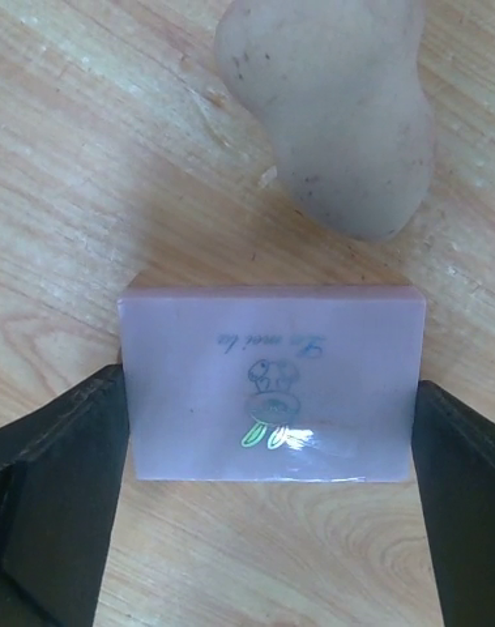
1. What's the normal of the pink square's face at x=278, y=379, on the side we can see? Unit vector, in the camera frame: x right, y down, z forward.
[-0.04, 0.28, -0.96]
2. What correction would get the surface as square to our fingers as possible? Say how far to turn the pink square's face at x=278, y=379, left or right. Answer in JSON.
{"turn": "left", "degrees": 1}
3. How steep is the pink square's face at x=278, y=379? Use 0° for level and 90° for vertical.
4 deg
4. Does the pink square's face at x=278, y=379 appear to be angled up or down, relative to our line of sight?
down
